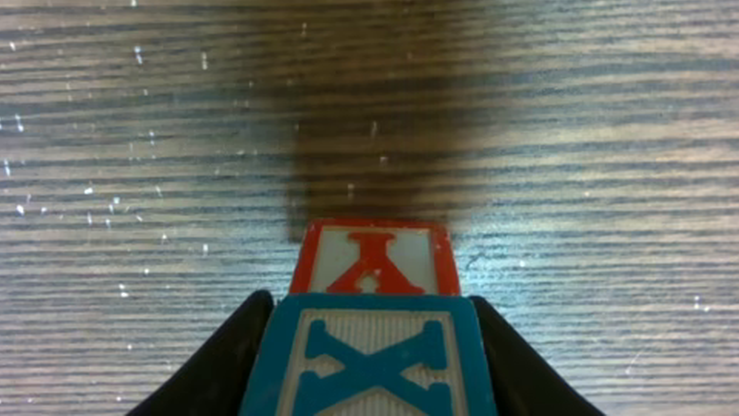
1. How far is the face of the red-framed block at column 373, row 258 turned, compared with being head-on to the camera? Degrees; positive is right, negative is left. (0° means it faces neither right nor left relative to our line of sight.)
1
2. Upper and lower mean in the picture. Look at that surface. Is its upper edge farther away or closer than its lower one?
Farther away
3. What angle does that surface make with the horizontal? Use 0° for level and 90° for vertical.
88 degrees
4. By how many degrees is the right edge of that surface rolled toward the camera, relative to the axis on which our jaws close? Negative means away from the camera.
-1
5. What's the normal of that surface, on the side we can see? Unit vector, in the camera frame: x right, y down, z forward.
[0.01, -0.89, -0.46]
